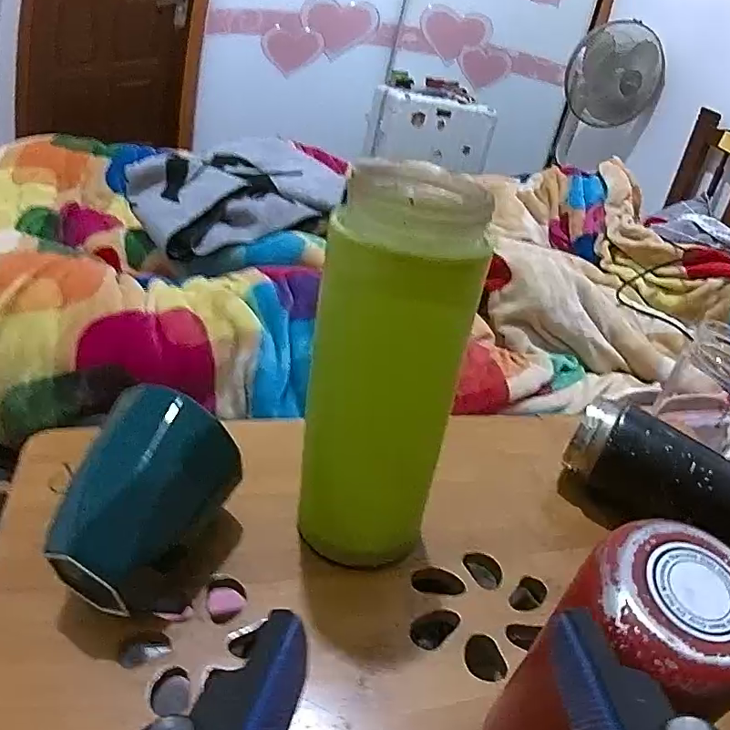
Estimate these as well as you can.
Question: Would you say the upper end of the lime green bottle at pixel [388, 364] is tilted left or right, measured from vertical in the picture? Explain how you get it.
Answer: Ends: upper [432, 165]; lower [350, 565]
Result: Right.

